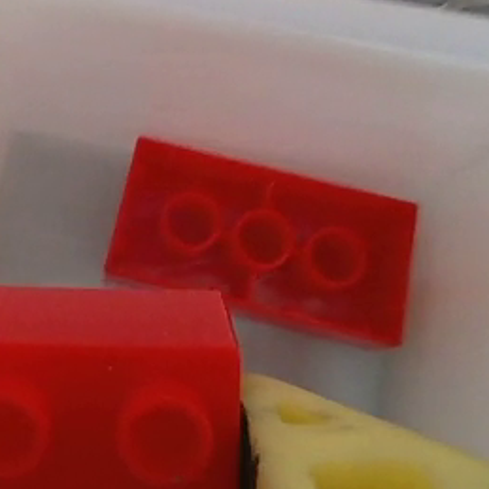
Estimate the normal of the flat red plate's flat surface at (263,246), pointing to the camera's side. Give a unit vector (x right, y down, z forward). (0.18, -0.05, -0.98)
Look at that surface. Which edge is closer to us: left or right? the left edge
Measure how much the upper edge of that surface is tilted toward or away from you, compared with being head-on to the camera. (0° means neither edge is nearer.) 3° away from me
